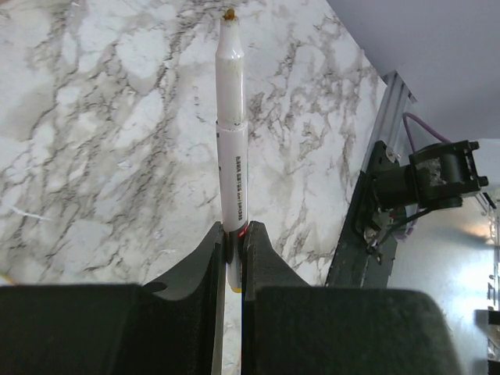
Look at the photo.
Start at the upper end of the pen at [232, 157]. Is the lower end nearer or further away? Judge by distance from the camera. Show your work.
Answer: Ends: lower [236, 292]; upper [228, 8]
Axis, upper to lower (right, down, forward): (-0.01, 0.78, 0.62)
Result: further away
